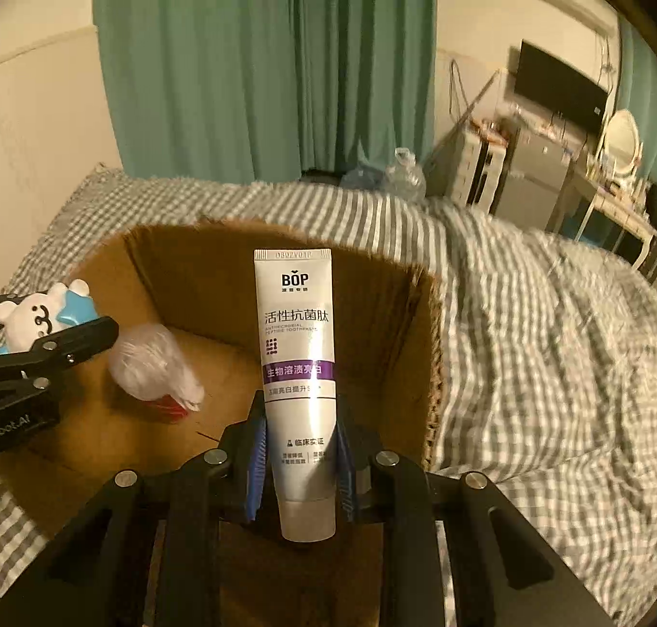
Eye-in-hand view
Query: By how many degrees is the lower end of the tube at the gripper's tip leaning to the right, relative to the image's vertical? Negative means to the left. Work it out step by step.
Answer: Ends: lower 311,541; upper 290,247
Result: 4
